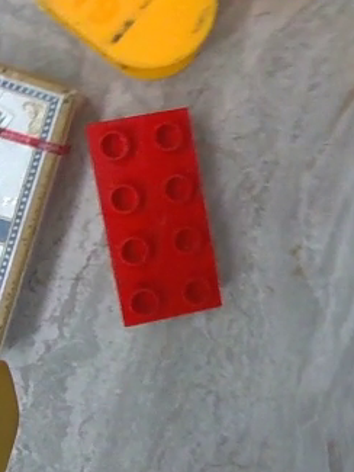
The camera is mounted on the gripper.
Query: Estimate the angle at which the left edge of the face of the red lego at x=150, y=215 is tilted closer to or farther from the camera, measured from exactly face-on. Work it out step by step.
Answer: Normal (right, down, forward): x=0.06, y=0.17, z=-0.98
Result: 1° closer.
